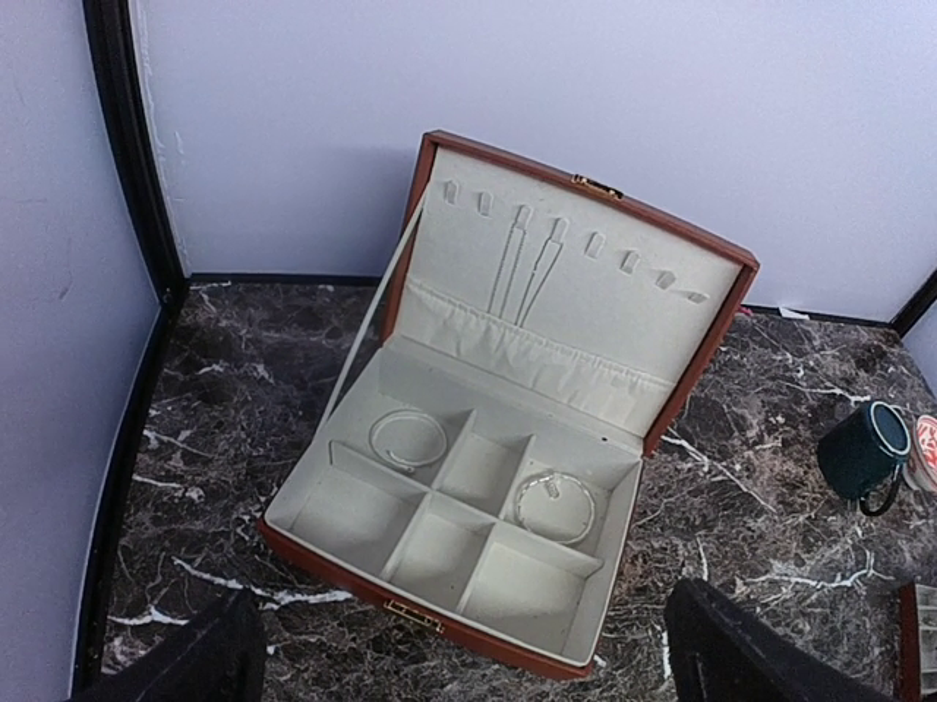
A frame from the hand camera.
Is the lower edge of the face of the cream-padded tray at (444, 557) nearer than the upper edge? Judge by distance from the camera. Yep
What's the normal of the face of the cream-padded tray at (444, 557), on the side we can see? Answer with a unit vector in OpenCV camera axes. x=0.16, y=-0.61, z=-0.77
